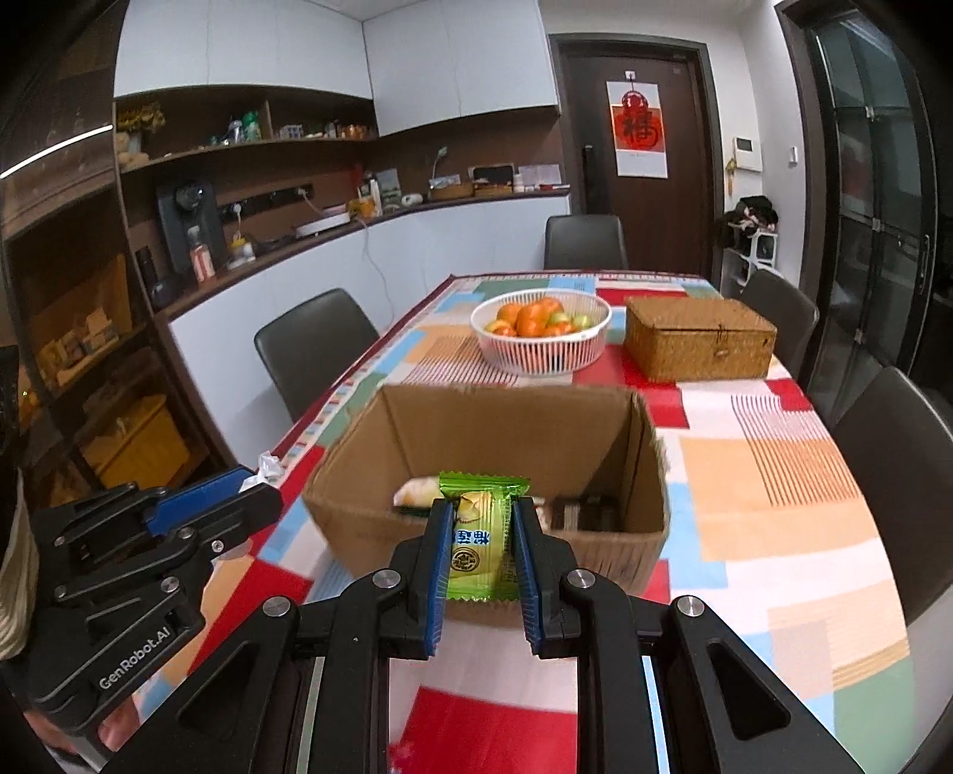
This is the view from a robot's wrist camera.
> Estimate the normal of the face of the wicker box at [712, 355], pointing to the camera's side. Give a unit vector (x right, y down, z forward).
[-0.10, 0.49, -0.87]
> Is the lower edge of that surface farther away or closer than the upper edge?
farther away
